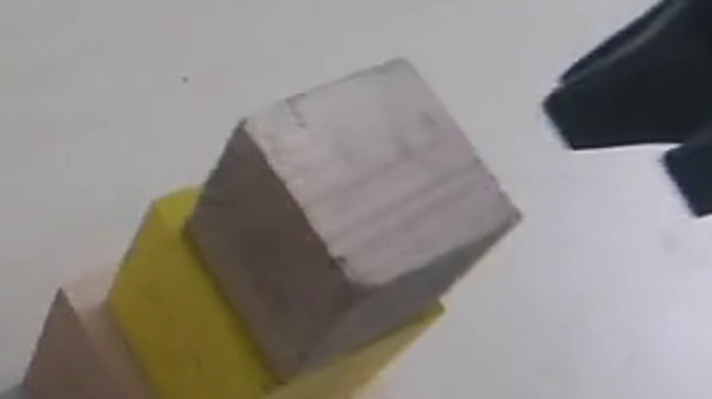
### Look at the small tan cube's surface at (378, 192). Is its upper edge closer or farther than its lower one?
farther

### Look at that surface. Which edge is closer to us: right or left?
left

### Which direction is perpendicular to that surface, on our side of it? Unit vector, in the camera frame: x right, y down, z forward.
[0.39, -0.50, -0.78]

